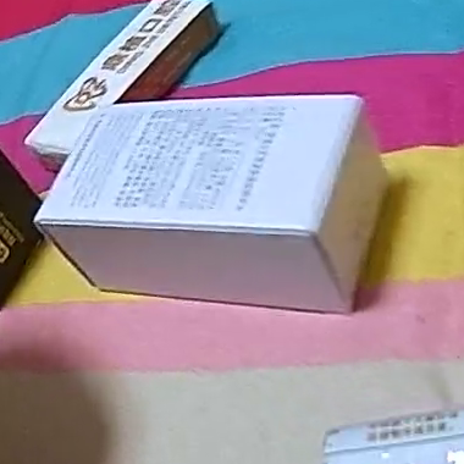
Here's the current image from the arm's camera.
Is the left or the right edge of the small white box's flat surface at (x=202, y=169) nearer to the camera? right
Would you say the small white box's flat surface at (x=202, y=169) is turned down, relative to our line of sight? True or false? false
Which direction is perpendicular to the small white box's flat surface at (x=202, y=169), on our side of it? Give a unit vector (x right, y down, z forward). x=-0.38, y=-0.57, z=-0.73
